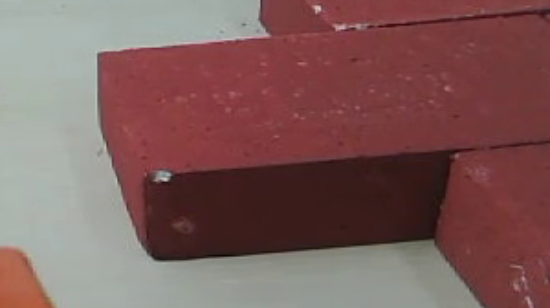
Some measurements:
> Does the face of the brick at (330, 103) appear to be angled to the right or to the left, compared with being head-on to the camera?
right
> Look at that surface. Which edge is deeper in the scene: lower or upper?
upper
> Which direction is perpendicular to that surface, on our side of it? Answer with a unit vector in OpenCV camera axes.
(0.10, -0.83, -0.55)
